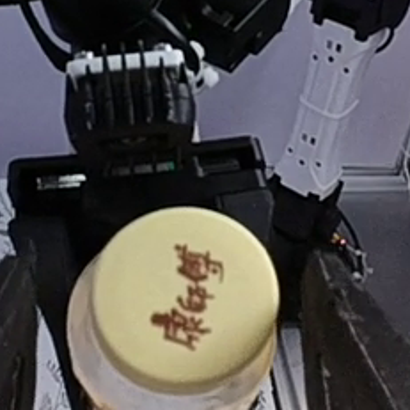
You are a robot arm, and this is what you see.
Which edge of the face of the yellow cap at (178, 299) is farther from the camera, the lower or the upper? upper
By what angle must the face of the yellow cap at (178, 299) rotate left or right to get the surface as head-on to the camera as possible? turn it left by 2°
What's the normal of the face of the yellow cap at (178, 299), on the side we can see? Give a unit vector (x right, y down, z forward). (0.06, -0.37, -0.93)
